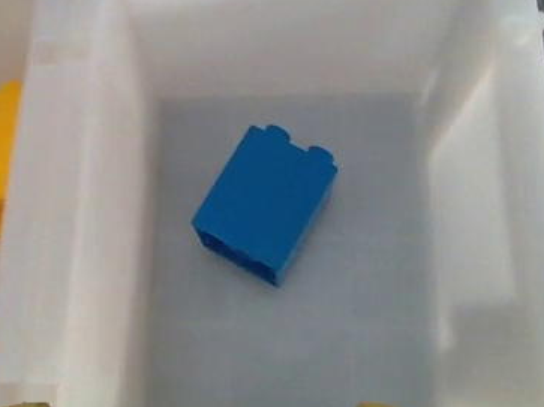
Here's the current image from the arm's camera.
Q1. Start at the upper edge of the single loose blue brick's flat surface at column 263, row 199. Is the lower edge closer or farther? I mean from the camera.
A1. Closer

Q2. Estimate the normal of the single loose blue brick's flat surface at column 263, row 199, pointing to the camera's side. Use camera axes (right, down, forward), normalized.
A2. x=0.03, y=-0.28, z=-0.96

